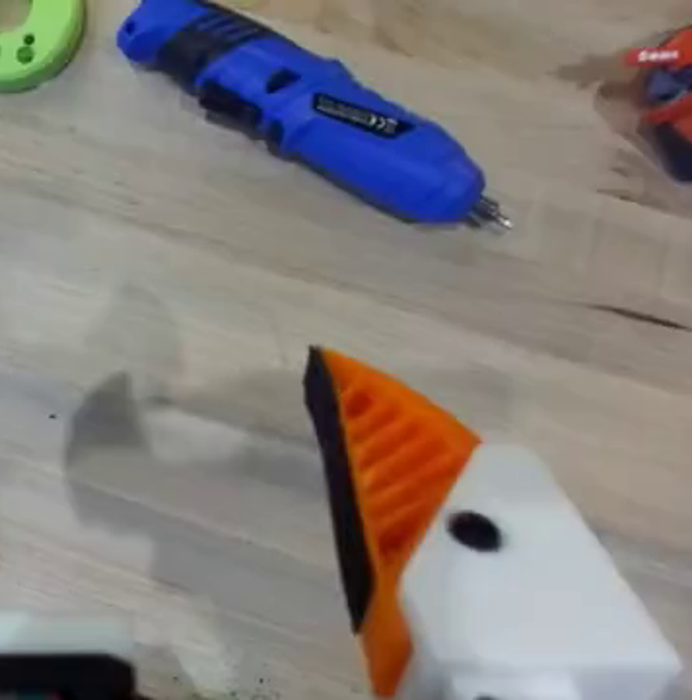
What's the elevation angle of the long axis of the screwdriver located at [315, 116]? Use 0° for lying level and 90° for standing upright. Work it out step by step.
Ends: left [129, 8]; right [508, 229]
Axis, right to left (right, down, forward): x=-0.83, y=-0.54, z=-0.14
Up: x=0.22, y=-0.03, z=-0.98
Result: 2 degrees.
